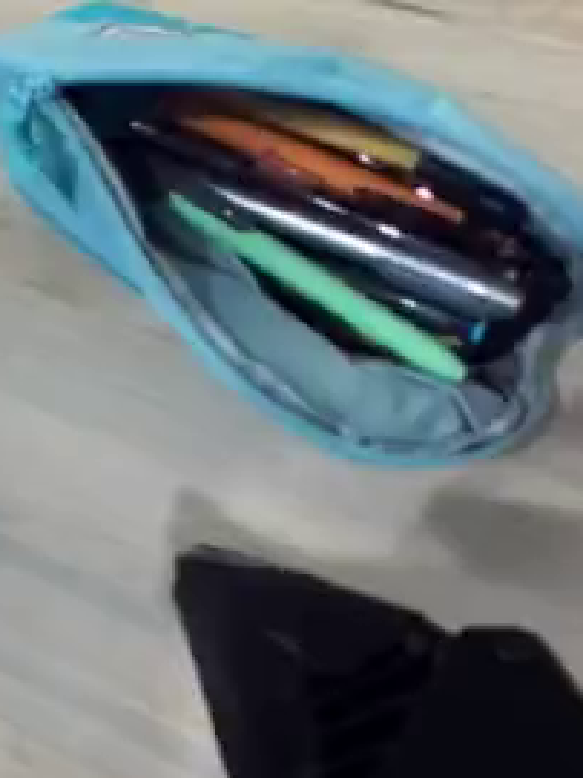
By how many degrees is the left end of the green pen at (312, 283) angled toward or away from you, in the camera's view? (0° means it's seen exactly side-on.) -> Away by 9 deg
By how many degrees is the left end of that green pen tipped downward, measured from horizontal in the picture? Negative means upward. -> -31
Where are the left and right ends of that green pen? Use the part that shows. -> (168, 196) and (465, 375)
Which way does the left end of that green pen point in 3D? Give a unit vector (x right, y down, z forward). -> (-0.82, -0.56, 0.12)
